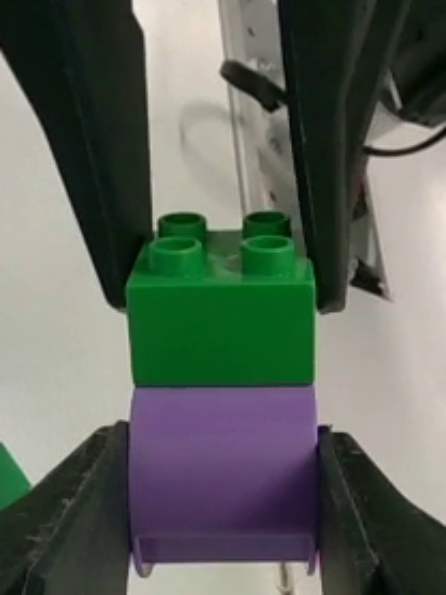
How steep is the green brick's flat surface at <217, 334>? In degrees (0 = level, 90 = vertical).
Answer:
62°
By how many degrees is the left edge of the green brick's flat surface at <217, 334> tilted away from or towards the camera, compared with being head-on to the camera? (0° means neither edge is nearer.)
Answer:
4° away
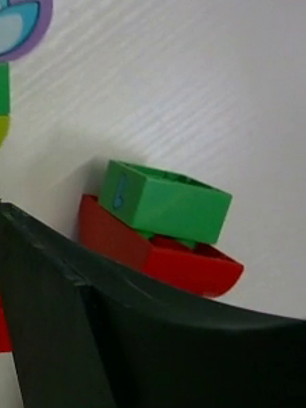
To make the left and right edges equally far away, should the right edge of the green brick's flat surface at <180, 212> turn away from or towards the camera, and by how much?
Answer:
turn it 25° towards the camera
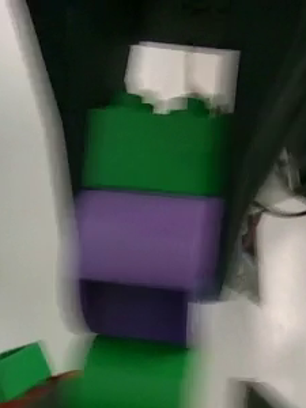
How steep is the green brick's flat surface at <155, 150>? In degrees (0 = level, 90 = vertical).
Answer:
66°
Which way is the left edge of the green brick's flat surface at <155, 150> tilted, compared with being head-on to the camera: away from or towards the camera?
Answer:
away
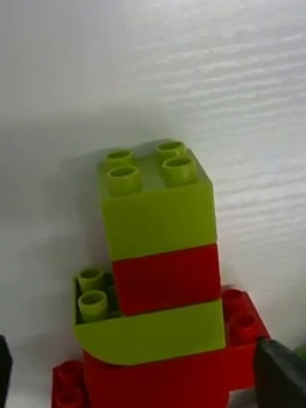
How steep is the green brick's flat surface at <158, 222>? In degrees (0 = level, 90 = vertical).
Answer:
2°
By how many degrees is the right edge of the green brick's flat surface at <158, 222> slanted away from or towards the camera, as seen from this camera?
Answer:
7° away
